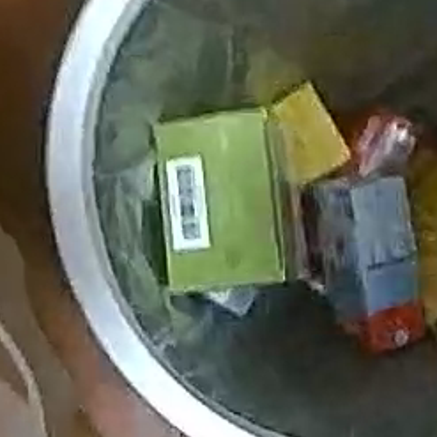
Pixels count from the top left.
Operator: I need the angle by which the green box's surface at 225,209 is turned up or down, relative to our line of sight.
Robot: 2 degrees up
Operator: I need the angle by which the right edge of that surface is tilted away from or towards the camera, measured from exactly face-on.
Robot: 4 degrees away from the camera
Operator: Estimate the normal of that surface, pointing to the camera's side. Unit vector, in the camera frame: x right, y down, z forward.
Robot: x=0.07, y=-0.03, z=-1.00
